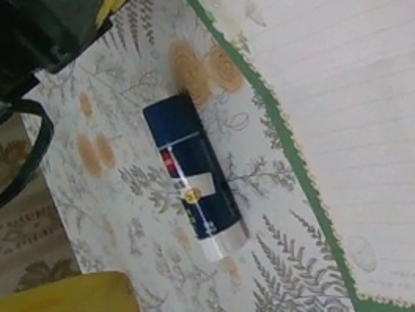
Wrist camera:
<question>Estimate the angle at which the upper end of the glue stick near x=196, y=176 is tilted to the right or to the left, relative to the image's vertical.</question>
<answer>24 degrees to the left</answer>
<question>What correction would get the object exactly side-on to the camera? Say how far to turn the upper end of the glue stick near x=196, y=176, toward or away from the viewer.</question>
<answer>turn it 4 degrees away from the viewer</answer>
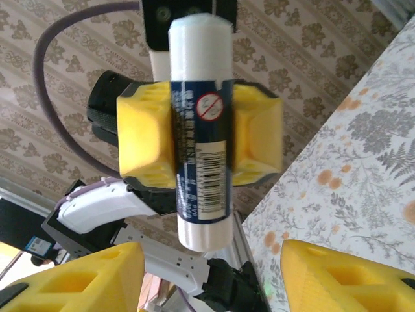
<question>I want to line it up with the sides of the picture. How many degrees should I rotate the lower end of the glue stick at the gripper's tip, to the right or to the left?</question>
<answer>0 degrees</answer>
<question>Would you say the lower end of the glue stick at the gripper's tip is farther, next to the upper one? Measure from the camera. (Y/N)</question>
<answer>Y</answer>
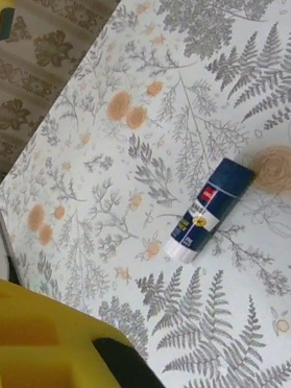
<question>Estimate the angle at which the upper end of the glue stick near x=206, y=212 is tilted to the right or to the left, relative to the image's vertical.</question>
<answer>35 degrees to the right</answer>
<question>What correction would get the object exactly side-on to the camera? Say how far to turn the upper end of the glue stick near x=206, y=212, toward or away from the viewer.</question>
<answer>turn it 8 degrees away from the viewer</answer>
